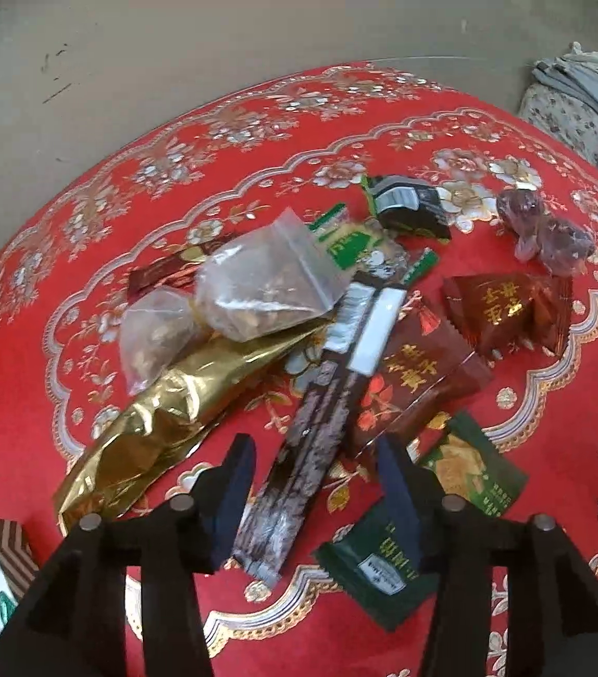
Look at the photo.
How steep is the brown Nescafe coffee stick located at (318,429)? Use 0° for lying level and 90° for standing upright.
11°
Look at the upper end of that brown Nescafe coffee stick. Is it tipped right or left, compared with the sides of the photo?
right
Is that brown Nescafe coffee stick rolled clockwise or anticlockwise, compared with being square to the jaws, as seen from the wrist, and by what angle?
25° clockwise
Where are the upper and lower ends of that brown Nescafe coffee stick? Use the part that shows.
(381,277) and (250,578)
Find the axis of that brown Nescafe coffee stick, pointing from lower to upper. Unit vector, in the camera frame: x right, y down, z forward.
(0.41, -0.89, 0.20)
